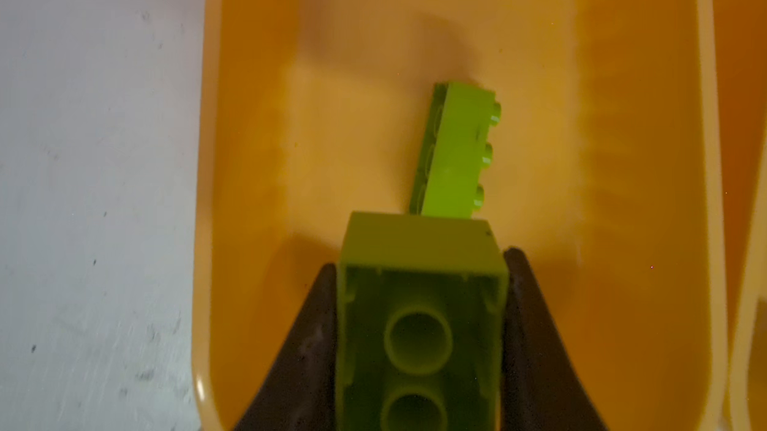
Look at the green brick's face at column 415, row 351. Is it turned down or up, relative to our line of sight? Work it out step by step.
Normal (right, down, forward): [-0.05, 0.35, -0.94]
Result: Down.
